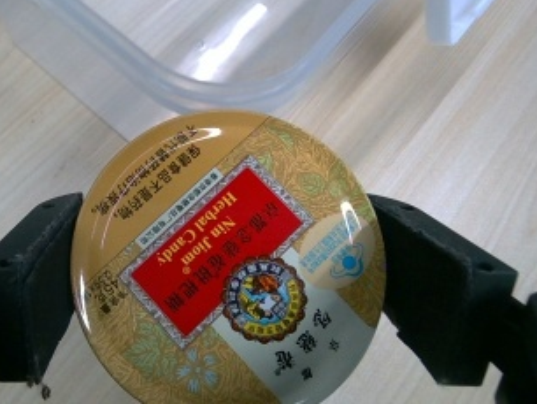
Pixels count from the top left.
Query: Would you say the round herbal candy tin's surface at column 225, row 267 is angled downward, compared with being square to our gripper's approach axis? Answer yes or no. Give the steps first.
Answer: Normal (right, down, forward): (0.23, -0.13, -0.96)
Fingers: (-0.20, -0.32, 0.93)
Result: No.
